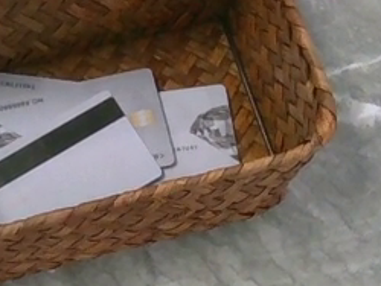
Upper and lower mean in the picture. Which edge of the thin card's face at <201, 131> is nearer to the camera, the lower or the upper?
Lower

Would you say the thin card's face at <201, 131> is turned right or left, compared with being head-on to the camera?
Right

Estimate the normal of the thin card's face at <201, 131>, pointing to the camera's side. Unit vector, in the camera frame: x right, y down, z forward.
x=0.14, y=-0.40, z=-0.91

